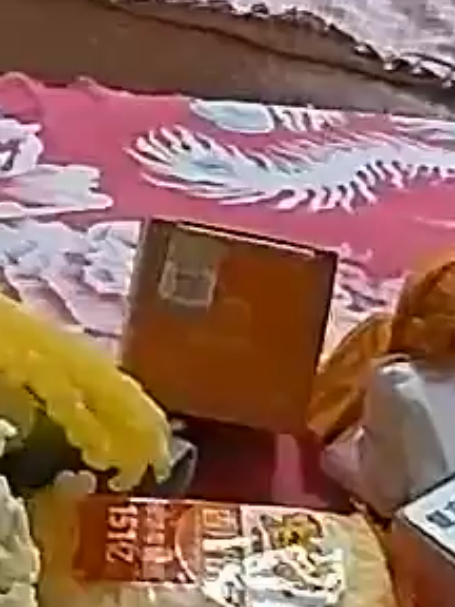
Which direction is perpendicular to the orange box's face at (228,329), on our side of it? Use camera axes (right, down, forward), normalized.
x=0.07, y=0.04, z=-1.00
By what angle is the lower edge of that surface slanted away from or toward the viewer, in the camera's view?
3° away
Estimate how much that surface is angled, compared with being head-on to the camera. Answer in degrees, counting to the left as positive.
-4
